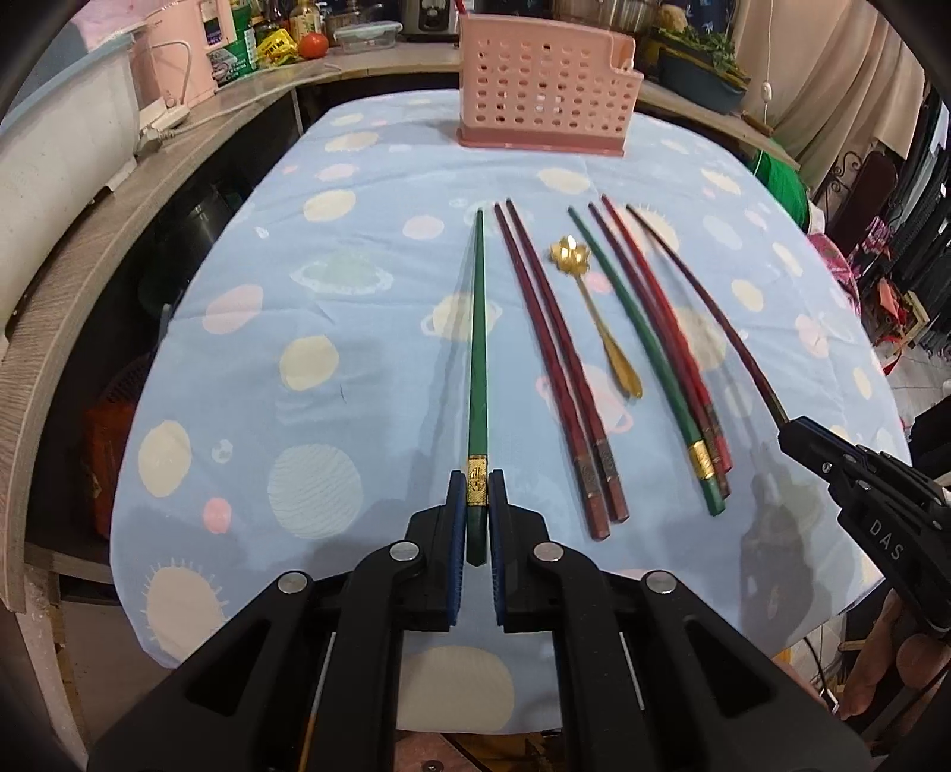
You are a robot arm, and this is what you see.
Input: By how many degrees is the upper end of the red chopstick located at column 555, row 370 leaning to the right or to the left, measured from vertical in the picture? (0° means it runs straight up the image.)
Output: 18 degrees to the left.
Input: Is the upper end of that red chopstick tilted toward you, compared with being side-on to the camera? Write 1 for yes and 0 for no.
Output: 0
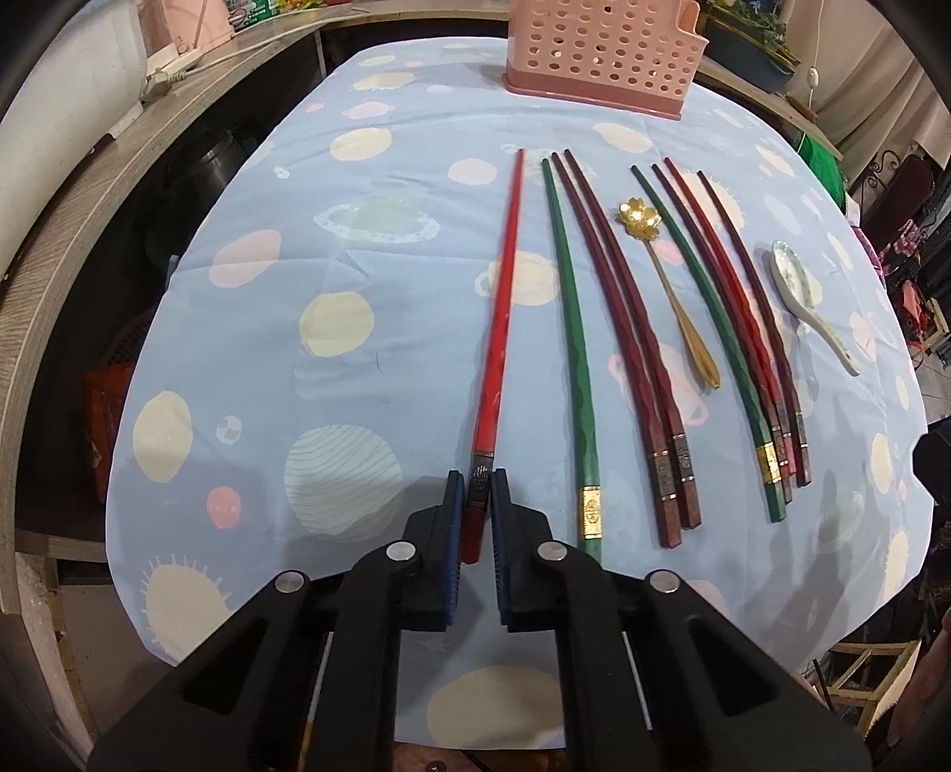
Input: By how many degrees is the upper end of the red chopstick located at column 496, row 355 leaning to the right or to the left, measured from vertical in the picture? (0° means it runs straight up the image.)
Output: 7 degrees to the right.
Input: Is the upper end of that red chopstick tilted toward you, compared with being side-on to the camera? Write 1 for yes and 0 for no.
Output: 0
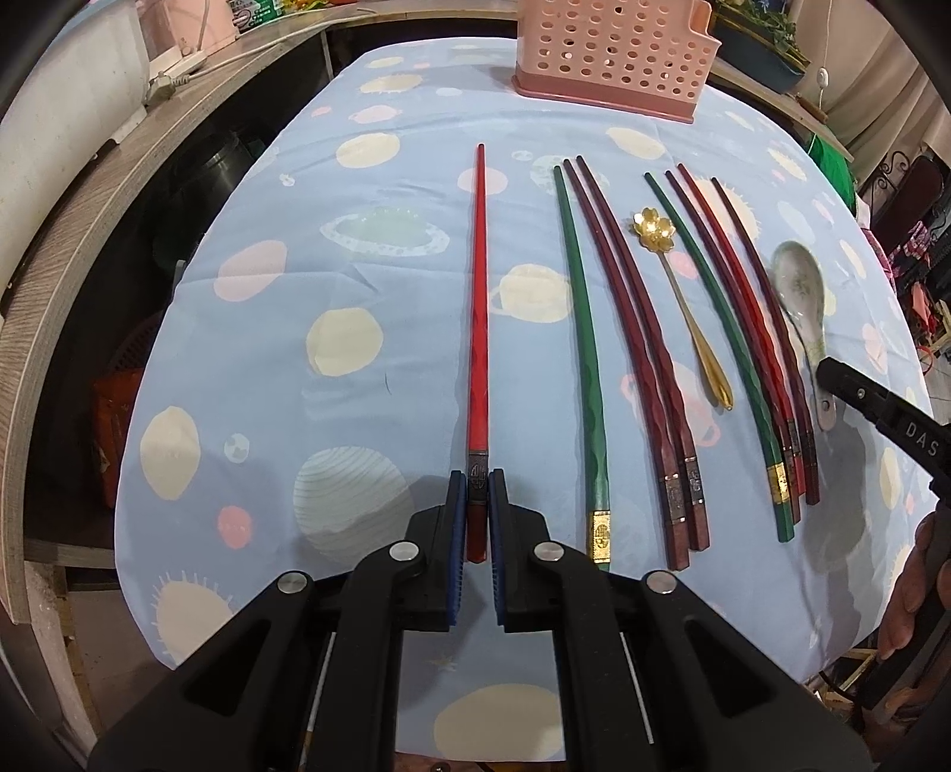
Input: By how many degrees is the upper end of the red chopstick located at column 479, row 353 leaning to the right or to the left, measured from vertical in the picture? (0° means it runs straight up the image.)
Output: 1 degree to the right.
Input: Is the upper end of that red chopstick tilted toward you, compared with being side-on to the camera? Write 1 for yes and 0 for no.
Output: 0
